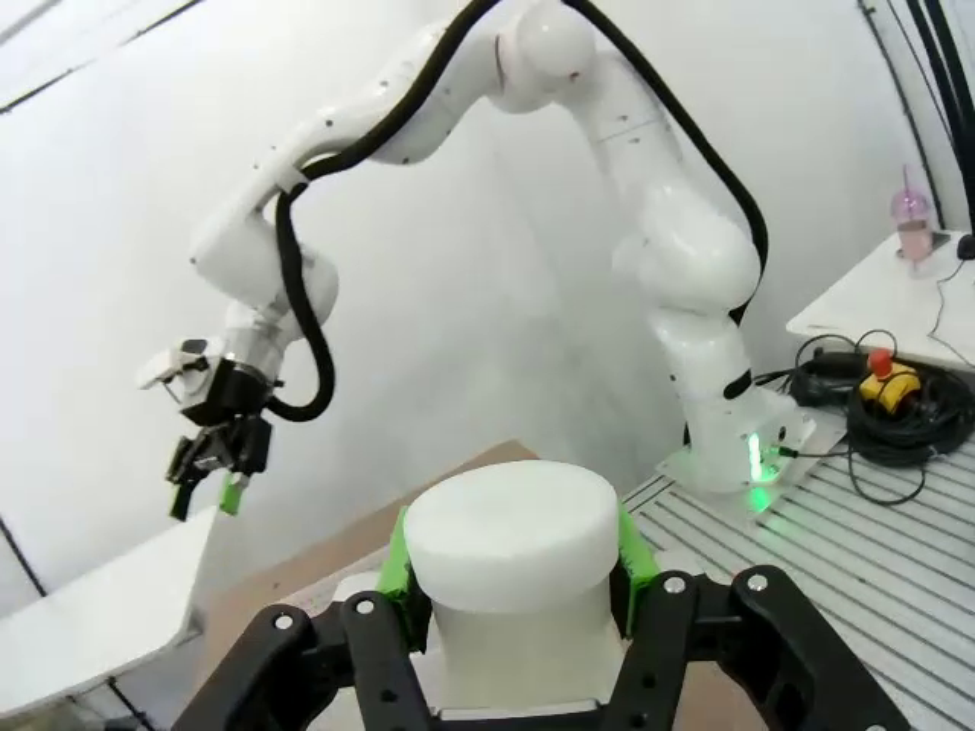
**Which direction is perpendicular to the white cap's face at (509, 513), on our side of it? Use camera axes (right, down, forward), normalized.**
x=-0.15, y=-0.95, z=-0.26

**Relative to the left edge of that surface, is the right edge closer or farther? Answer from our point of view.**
closer

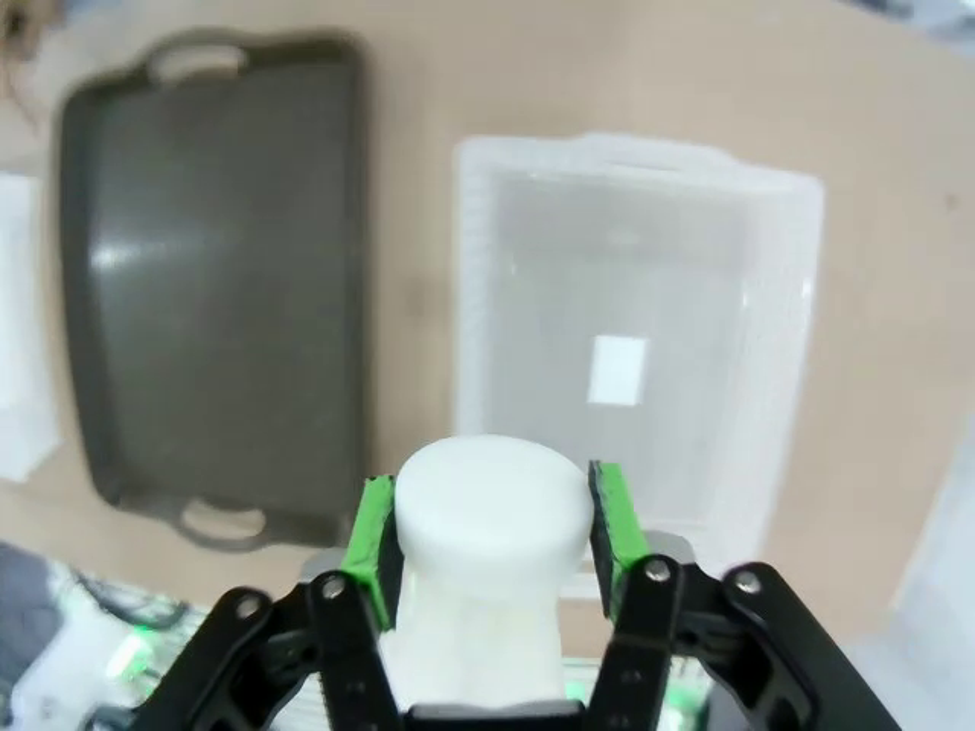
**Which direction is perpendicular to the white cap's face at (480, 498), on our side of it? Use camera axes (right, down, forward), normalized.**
x=0.01, y=-0.83, z=-0.55

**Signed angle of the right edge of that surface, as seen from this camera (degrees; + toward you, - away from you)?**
0

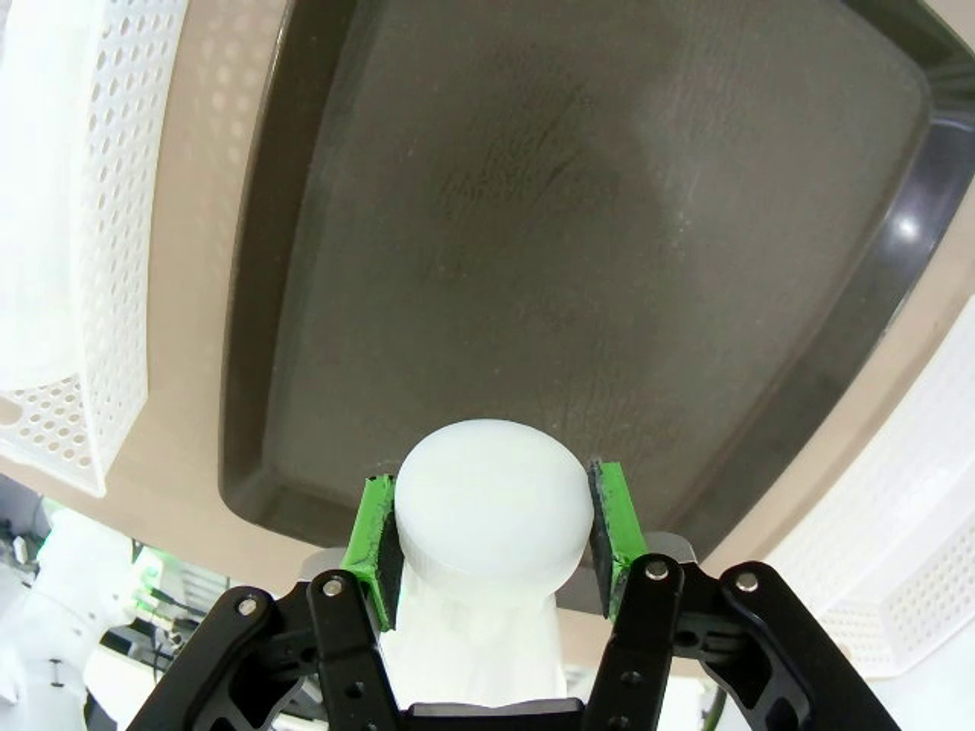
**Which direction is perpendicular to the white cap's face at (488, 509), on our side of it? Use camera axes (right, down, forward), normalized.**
x=0.06, y=-0.71, z=-0.70

